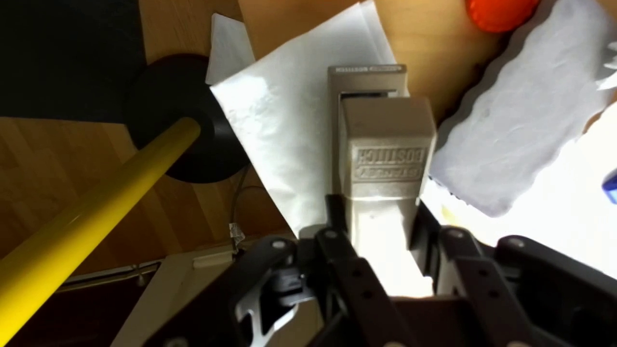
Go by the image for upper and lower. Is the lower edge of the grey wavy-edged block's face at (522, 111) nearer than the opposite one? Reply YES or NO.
NO
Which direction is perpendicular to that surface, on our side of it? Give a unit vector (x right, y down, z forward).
[0.06, 0.34, -0.94]
